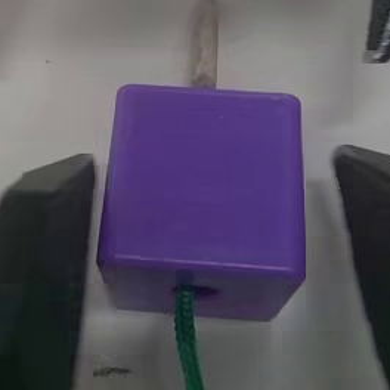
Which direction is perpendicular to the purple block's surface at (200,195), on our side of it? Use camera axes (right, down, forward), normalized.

[0.02, -0.41, -0.91]

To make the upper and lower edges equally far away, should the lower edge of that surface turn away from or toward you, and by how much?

Turn it 24° away from me

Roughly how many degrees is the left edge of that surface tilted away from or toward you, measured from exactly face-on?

2° toward

